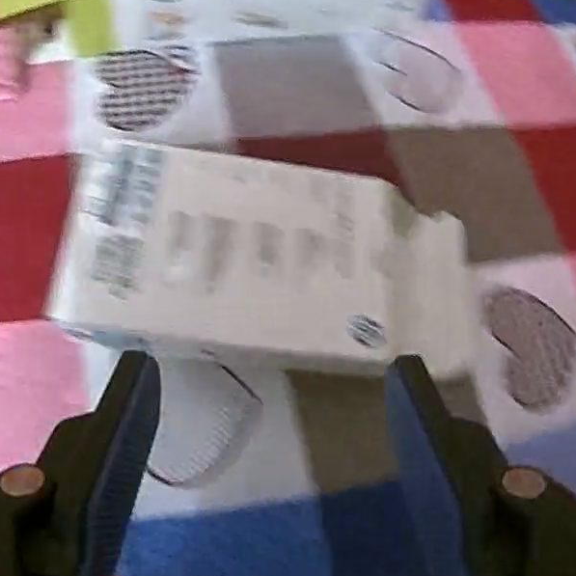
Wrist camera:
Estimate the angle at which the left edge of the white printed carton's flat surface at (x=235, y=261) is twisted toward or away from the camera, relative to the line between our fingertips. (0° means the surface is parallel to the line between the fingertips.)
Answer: 6° toward
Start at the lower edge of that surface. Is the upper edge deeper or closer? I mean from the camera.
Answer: Deeper
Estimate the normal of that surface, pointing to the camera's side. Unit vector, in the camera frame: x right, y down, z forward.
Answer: [0.15, -0.37, -0.92]
